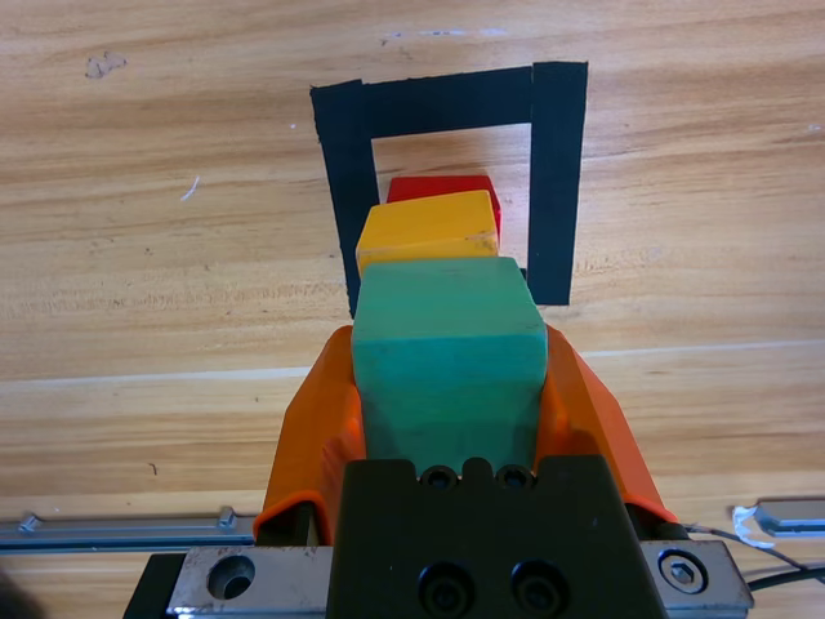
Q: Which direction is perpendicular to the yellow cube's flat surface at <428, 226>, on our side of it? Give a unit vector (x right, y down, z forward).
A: [-0.14, -0.82, -0.55]
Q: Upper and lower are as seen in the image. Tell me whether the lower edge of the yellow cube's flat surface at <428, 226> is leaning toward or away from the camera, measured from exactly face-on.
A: Toward
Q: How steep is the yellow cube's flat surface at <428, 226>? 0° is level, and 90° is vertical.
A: 87 degrees
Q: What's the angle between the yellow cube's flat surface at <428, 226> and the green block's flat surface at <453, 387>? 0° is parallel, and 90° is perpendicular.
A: 82 degrees
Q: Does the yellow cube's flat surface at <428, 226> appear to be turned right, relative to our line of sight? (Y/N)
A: N
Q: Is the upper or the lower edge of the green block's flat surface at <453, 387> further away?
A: Lower
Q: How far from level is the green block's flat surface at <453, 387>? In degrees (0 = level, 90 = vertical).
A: 5 degrees
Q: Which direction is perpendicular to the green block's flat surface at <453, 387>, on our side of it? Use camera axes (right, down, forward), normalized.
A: [-0.02, 0.44, -0.90]
